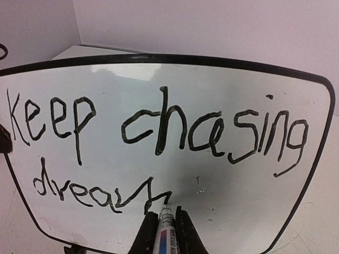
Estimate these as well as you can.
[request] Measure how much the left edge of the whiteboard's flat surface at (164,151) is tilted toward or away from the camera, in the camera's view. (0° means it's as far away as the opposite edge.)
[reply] Away from the camera by 5°.
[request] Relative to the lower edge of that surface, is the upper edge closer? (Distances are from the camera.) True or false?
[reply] True.
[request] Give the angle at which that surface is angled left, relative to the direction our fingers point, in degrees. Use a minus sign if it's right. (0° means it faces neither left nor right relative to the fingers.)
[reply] 4
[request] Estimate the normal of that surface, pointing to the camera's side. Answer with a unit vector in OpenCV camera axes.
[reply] (-0.05, 0.34, -0.94)
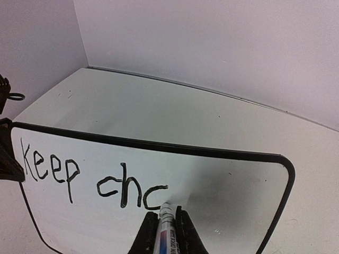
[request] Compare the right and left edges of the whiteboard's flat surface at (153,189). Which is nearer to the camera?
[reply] The right edge.
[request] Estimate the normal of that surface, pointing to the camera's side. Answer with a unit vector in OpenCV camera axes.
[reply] (-0.18, 0.23, -0.96)
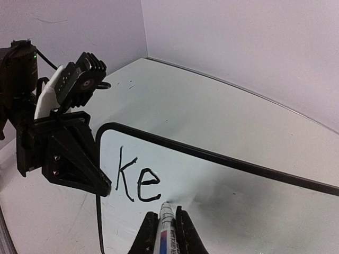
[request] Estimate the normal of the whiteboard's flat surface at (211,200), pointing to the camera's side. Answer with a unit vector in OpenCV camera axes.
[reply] (-0.39, 0.20, -0.90)
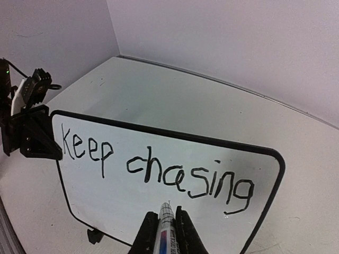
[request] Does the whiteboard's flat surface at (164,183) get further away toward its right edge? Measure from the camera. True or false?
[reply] False.
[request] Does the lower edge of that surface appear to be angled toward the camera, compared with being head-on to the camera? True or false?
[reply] False.
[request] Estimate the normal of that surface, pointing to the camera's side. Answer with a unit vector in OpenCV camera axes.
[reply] (-0.32, 0.29, -0.90)
